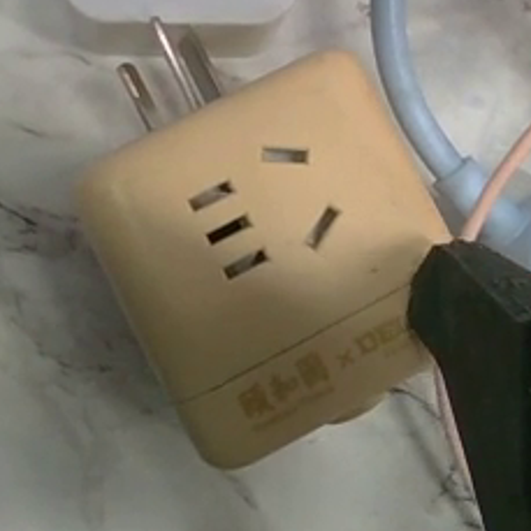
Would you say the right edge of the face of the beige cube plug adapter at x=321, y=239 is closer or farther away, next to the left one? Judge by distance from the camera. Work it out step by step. Normal (right, down, forward): x=0.13, y=0.02, z=-0.99
Result: farther away
